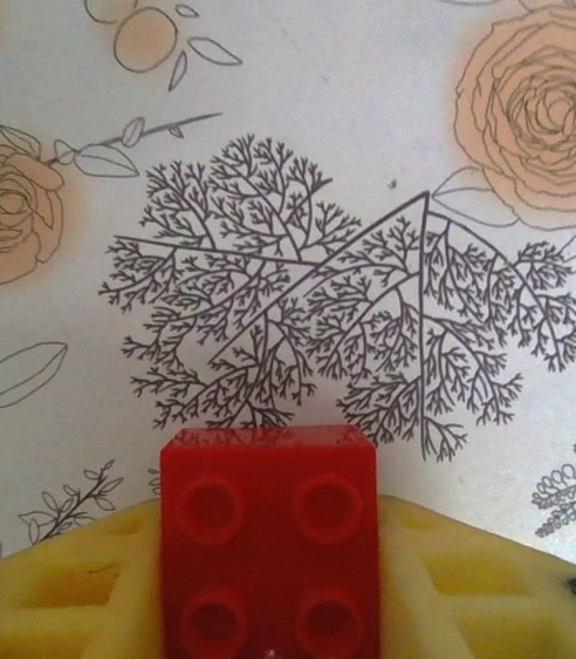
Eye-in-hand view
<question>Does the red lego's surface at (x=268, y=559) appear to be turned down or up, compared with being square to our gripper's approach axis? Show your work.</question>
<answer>Normal (right, down, forward): x=0.03, y=-0.02, z=-1.00
Fingers: x=-0.04, y=-0.43, z=0.90
Result: up</answer>
